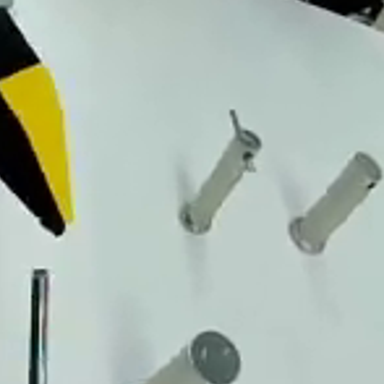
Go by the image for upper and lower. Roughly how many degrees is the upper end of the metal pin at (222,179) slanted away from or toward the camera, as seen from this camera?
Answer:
Toward by 39 deg.
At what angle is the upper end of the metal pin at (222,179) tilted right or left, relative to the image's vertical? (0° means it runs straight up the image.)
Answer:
Right by 35 deg.
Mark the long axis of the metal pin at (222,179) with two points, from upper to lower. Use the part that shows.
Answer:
(256,129) and (187,228)
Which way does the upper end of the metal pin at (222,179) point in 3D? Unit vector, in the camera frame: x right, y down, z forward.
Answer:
[0.42, -0.62, -0.66]
